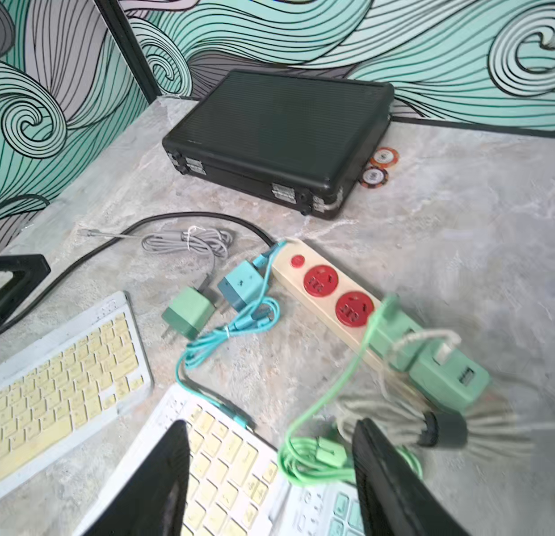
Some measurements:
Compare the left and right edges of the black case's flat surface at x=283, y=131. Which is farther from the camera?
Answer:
the left edge
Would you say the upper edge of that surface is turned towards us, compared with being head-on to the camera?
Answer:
no
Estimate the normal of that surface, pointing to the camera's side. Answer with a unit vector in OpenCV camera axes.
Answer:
(-0.16, -0.54, -0.83)
